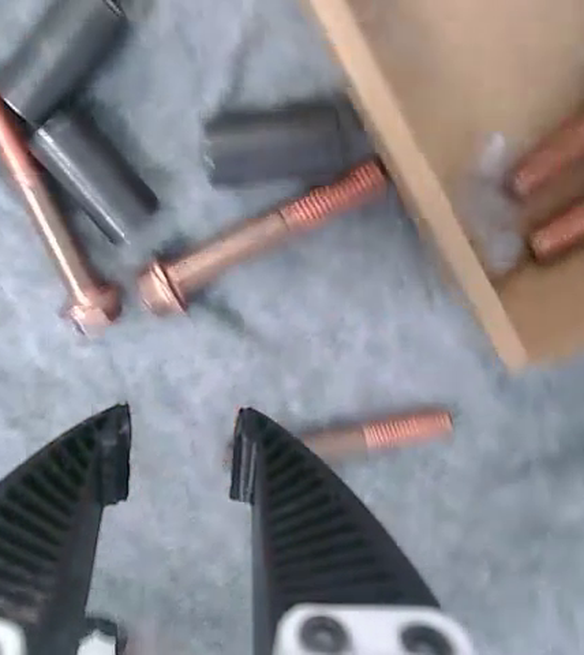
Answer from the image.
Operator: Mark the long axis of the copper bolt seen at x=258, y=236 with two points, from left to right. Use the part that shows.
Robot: x=140, y=296 and x=385, y=172
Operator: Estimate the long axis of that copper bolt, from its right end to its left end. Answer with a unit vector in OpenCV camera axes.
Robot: x=-0.90, y=0.42, z=0.08
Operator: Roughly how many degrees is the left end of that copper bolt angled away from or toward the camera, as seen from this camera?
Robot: Away by 4°
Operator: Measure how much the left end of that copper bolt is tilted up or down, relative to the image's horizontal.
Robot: Down by 27°
